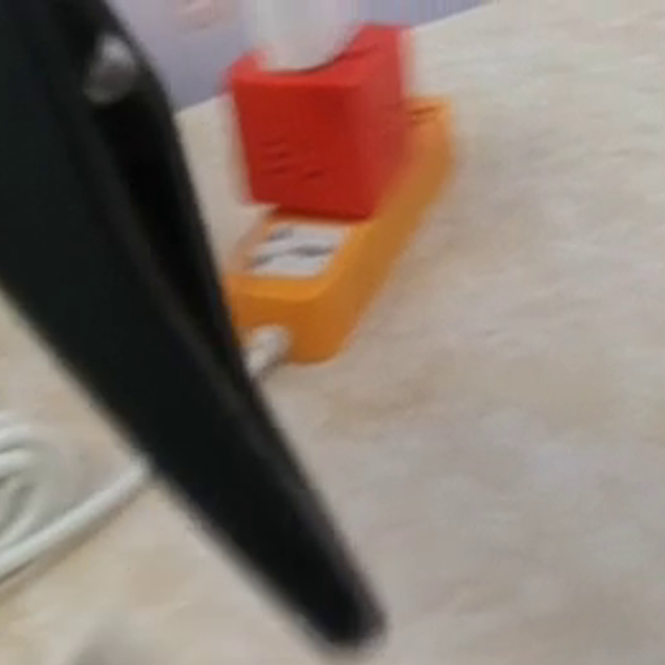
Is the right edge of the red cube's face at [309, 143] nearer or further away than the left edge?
Nearer
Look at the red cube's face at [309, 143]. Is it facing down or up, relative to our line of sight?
Down
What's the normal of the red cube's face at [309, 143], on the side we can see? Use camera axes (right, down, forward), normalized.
[-0.33, 0.61, -0.72]
